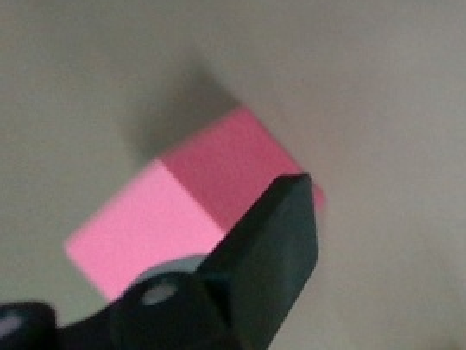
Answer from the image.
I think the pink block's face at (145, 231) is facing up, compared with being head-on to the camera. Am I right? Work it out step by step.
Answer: Normal (right, down, forward): (-0.52, 0.33, -0.79)
Result: no
